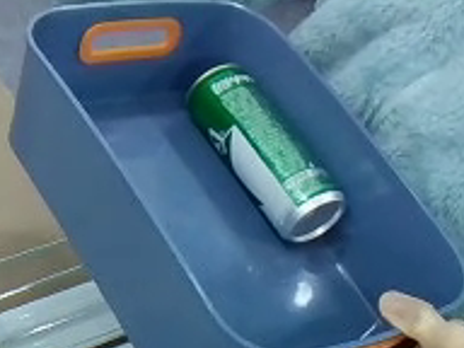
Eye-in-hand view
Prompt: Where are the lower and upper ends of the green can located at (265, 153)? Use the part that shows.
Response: (327, 232) and (201, 77)

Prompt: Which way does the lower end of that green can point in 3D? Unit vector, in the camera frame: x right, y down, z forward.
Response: x=0.53, y=0.70, z=-0.47

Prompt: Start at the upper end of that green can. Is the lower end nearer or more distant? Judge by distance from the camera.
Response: Nearer

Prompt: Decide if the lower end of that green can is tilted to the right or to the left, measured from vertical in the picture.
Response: Right

